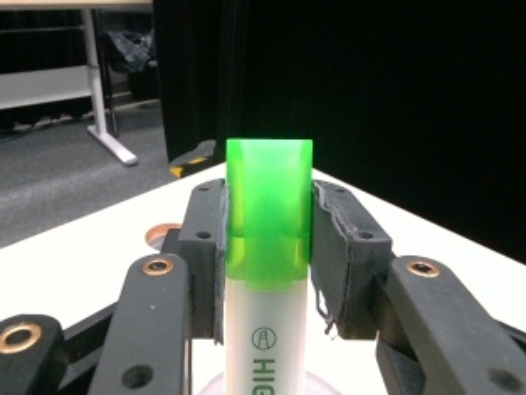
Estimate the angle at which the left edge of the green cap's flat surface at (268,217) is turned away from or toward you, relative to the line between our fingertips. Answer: 2° away from me.
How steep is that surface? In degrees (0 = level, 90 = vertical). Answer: 64°.
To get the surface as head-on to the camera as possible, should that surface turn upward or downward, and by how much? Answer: Turn it 10° upward.
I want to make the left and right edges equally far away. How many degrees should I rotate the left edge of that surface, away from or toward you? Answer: Turn it 3° away from me.
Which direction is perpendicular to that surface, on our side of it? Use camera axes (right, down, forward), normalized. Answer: x=0.04, y=0.11, z=-0.99
